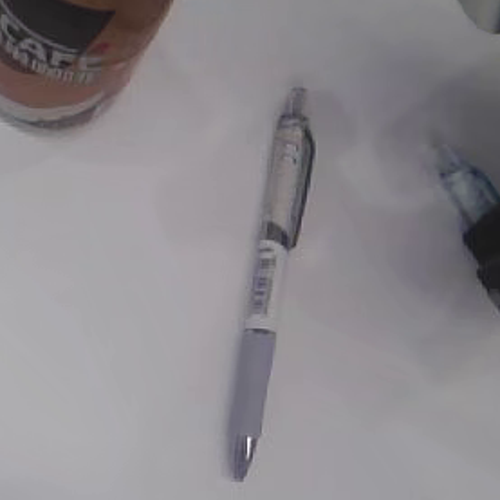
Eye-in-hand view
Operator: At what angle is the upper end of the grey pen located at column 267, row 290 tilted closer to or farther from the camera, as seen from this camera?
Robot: 16° farther
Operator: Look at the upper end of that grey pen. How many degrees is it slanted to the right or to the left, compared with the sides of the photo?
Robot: 10° right
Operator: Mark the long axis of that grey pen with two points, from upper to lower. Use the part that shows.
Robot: column 303, row 89 and column 235, row 480
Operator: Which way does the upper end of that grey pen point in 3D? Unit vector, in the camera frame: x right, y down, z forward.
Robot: (0.15, -0.94, 0.30)
